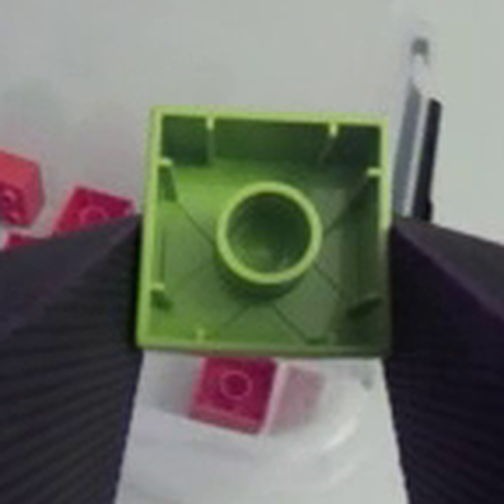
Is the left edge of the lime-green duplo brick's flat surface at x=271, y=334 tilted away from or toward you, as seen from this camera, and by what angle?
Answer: Toward by 3 degrees
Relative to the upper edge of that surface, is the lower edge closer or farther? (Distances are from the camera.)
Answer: Closer
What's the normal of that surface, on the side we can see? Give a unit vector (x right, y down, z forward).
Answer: x=0.03, y=-0.25, z=-0.97
